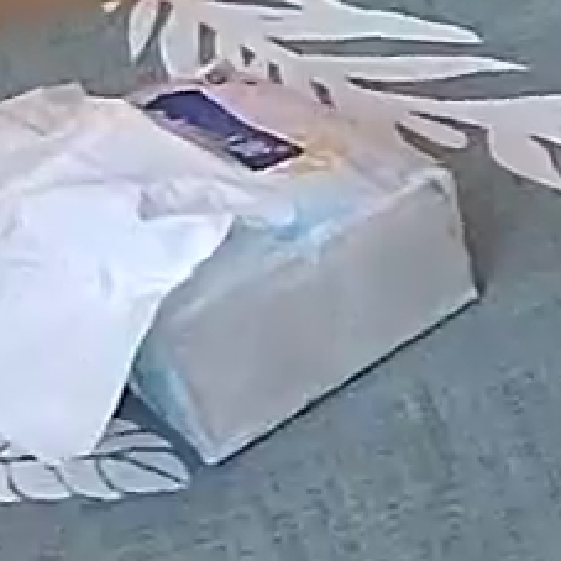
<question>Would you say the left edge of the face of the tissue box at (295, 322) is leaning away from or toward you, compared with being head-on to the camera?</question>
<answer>toward</answer>
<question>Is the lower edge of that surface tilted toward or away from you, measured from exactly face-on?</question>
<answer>away</answer>
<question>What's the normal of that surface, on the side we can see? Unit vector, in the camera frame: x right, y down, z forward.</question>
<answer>[0.51, 0.31, -0.80]</answer>
